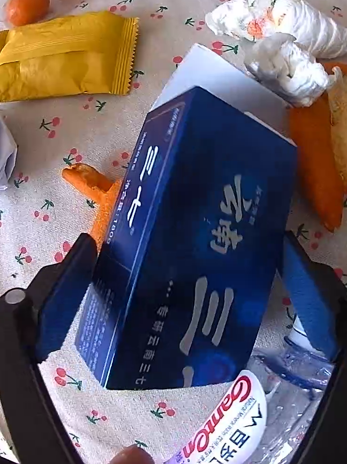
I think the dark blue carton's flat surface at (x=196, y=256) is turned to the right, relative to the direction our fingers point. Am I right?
Yes

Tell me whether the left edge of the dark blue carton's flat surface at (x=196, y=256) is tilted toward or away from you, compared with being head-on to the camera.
Toward

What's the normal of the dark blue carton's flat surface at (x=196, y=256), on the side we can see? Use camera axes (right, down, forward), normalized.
[0.35, 0.11, -0.93]

